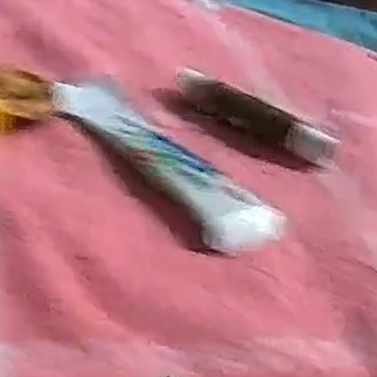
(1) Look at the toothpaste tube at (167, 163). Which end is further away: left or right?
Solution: left
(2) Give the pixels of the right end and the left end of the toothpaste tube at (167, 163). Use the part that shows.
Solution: (269, 250) and (64, 78)
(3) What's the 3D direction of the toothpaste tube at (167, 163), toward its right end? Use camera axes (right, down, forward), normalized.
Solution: x=0.62, y=0.53, z=-0.58
